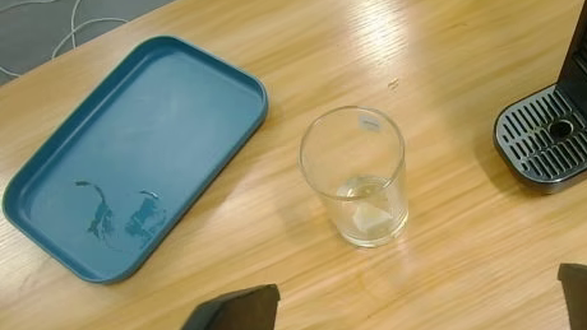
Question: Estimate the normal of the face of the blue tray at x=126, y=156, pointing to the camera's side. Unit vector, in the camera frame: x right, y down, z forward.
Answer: (-0.31, -0.55, -0.78)

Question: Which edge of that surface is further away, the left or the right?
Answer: Left

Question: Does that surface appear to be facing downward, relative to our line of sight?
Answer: No

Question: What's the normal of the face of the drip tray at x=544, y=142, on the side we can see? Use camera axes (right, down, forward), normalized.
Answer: (-0.34, -0.52, -0.79)

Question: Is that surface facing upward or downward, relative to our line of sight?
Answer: Up

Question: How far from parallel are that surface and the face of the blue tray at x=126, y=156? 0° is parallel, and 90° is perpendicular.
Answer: 3°

